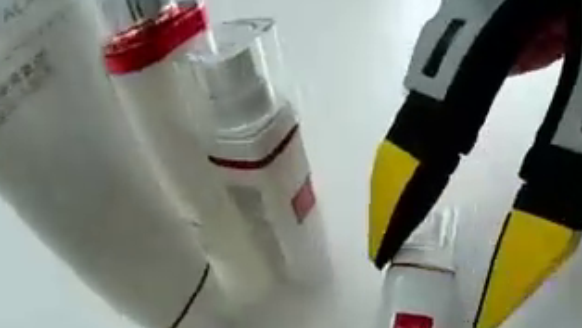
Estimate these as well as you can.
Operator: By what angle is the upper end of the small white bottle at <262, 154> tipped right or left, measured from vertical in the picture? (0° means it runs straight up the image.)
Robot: 18 degrees left.
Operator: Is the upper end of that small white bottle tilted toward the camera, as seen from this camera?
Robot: Yes.
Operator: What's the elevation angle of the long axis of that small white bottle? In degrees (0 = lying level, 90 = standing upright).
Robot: 85 degrees.
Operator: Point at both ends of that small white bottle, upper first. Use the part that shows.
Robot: <224, 22> and <309, 285>
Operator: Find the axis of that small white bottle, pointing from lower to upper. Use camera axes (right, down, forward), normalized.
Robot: [-0.24, -0.80, -0.55]
